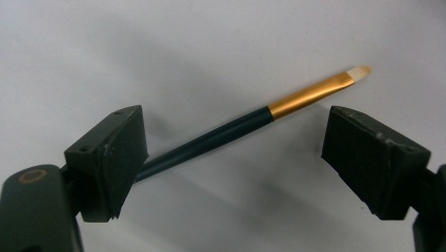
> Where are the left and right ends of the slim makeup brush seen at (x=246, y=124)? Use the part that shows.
(x=134, y=176) and (x=369, y=67)
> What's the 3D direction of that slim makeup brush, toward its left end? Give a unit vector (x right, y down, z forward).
(-0.90, 0.42, 0.16)
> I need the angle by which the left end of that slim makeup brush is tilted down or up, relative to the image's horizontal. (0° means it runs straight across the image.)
25 deg down
